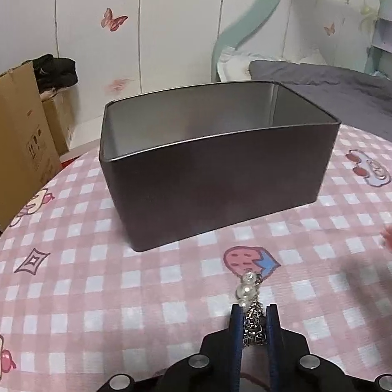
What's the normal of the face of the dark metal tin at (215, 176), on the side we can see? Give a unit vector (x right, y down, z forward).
(0.29, 0.61, -0.74)
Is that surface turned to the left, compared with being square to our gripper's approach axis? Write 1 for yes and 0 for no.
0
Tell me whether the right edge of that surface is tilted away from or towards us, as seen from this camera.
away from us
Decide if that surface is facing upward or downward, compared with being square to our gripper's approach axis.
downward
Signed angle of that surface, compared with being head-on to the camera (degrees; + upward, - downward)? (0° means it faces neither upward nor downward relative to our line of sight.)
-36
